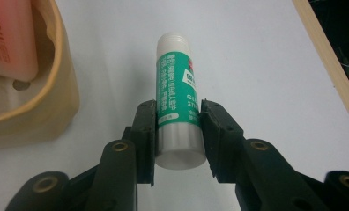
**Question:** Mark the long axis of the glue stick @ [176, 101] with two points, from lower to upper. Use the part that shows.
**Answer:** [181, 169] and [171, 32]

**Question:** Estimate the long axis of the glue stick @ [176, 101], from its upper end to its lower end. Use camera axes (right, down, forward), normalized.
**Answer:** (0.06, 0.87, -0.49)

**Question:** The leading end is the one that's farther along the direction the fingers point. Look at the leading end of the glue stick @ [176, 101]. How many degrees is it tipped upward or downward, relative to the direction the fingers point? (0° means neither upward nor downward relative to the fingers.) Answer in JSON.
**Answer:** {"direction": "up", "degrees": 42}

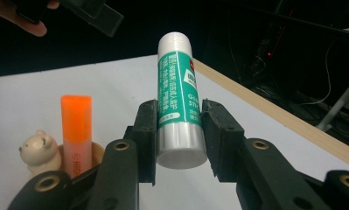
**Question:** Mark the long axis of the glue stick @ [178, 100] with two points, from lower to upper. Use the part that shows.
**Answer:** [181, 168] and [175, 31]

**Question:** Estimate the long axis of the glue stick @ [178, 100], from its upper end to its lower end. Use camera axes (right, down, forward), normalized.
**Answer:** (0.02, 0.81, -0.58)

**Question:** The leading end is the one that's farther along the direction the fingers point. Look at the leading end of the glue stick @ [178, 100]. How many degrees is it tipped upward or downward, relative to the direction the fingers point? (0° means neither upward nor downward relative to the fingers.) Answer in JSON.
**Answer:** {"direction": "up", "degrees": 36}

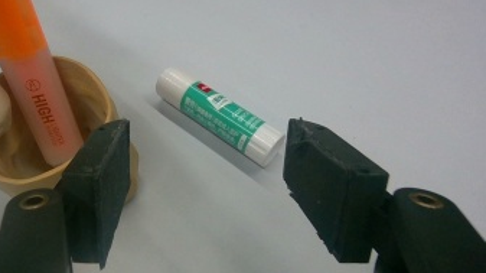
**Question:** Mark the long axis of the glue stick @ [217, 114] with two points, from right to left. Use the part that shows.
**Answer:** [276, 153] and [160, 76]

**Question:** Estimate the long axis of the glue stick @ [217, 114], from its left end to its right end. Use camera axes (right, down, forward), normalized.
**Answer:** (0.79, 0.54, -0.28)

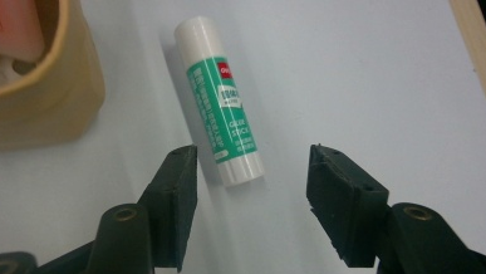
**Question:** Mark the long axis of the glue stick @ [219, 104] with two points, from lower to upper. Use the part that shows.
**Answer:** [244, 181] and [191, 19]

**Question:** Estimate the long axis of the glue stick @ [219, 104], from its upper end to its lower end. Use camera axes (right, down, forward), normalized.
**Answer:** (0.31, 0.94, -0.10)

